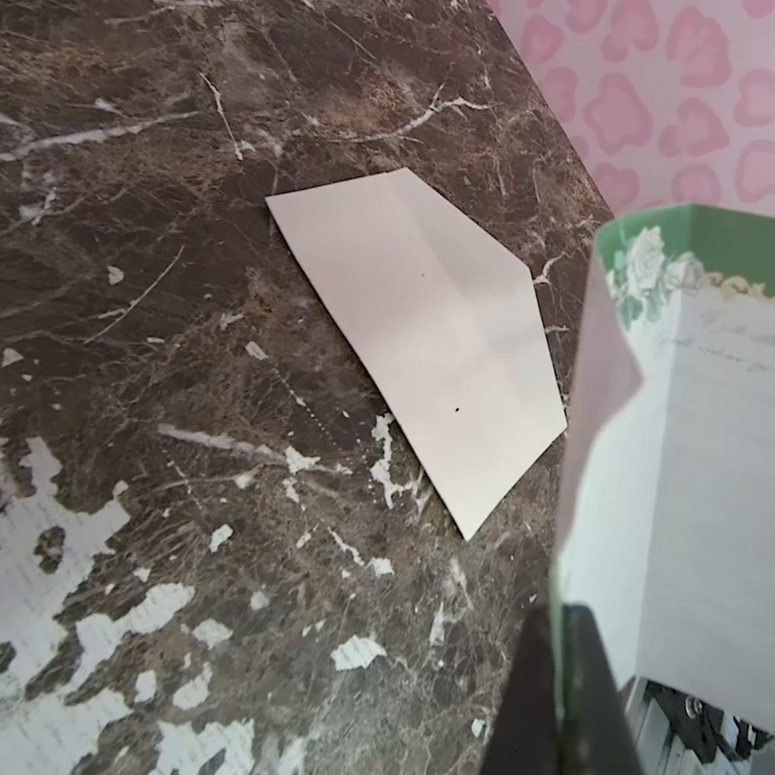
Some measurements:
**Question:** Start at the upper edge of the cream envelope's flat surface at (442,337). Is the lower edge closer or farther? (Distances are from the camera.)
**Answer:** Closer

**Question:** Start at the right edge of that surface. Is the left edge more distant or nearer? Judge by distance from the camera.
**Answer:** Nearer

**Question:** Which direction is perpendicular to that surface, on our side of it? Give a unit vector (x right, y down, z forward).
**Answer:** x=0.56, y=-0.35, z=-0.75

